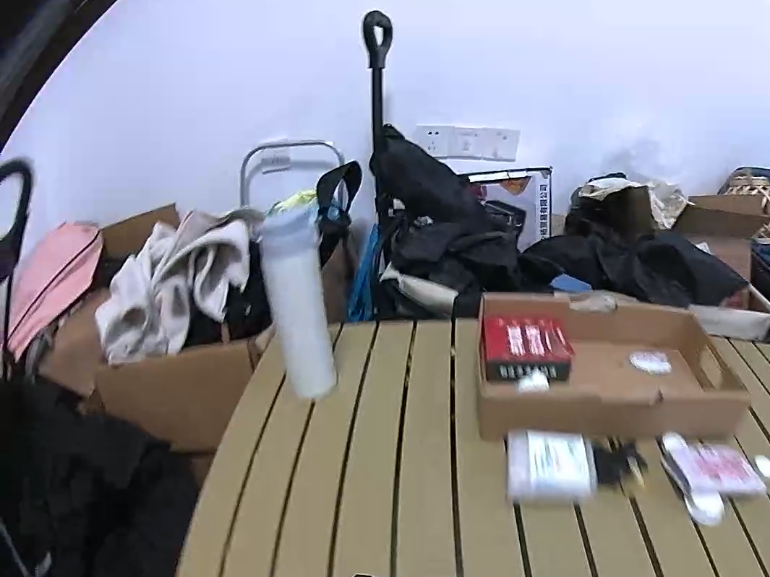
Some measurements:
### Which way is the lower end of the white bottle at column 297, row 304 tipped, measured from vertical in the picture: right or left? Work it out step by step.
Ends: lower column 316, row 398; upper column 286, row 209
Result: Right.

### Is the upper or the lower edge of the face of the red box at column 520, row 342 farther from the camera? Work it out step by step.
Normal (right, down, forward): [-0.06, -0.90, -0.44]
Result: The upper edge.

